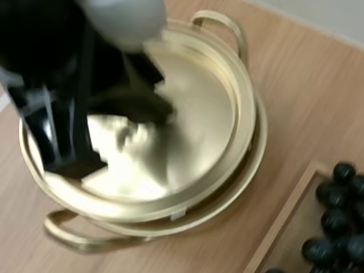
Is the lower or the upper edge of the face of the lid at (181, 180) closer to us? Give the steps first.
Normal (right, down, forward): [-0.27, -0.47, -0.84]
Result: The lower edge

